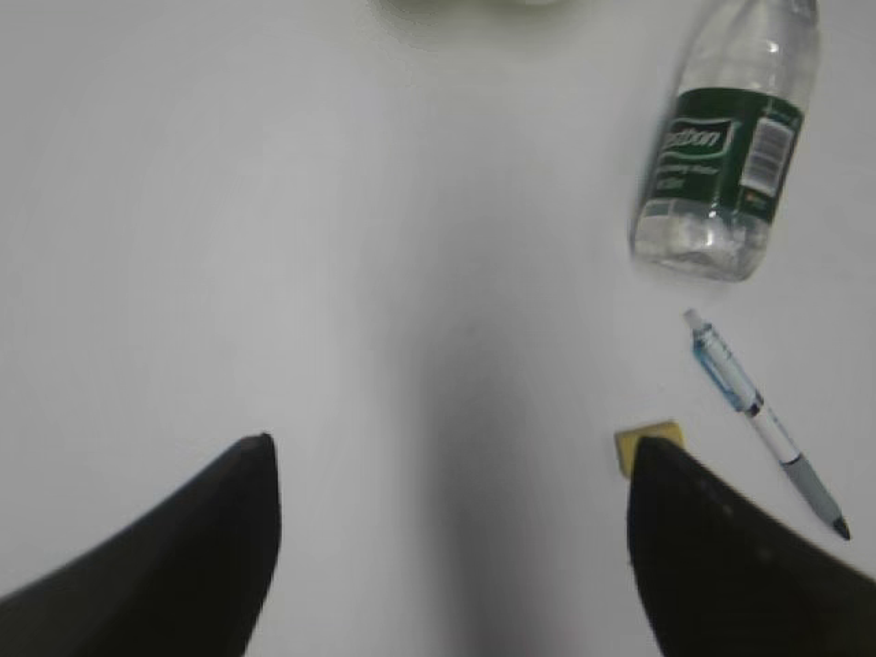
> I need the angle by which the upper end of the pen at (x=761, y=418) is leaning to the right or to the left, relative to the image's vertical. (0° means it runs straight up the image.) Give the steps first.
Ends: upper (x=684, y=313); lower (x=849, y=539)
Result: 36° left
